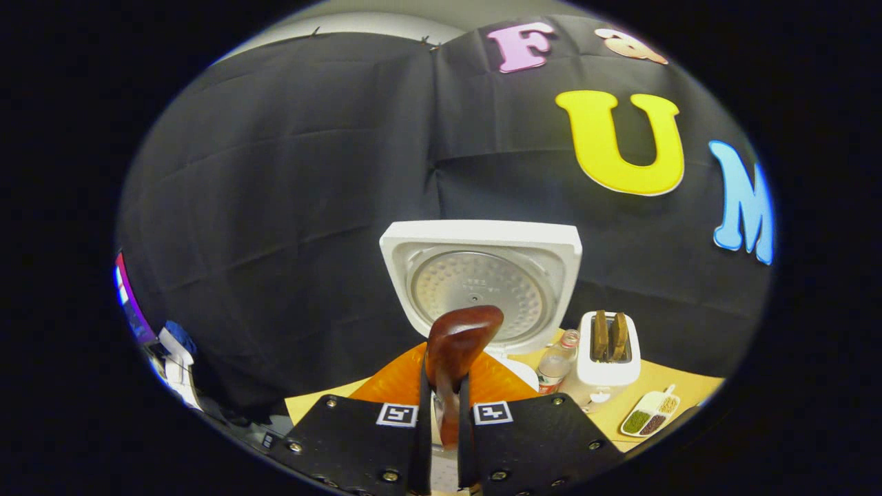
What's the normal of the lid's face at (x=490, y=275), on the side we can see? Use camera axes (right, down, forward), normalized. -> (-0.42, 0.47, -0.78)
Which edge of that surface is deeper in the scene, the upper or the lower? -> Lower
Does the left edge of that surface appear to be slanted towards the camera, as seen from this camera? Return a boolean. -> False
